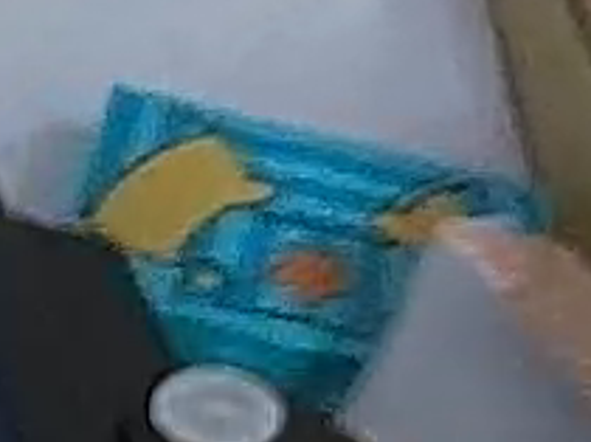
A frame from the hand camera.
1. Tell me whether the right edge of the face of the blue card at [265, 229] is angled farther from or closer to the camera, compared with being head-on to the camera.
farther
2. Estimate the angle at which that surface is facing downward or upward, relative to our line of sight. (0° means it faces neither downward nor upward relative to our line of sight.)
up by 46°
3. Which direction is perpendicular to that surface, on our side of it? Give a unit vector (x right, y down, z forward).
(0.26, -0.70, -0.66)
